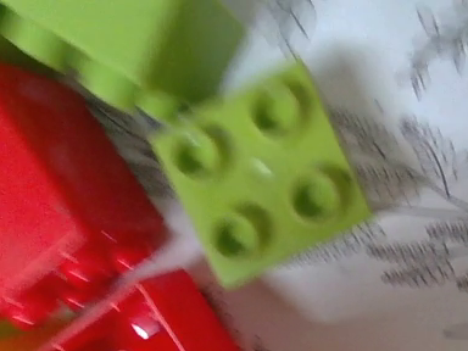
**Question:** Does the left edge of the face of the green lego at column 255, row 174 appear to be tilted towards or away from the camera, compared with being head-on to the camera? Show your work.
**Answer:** Normal (right, down, forward): [-0.31, -0.03, -0.95]
Result: Away.

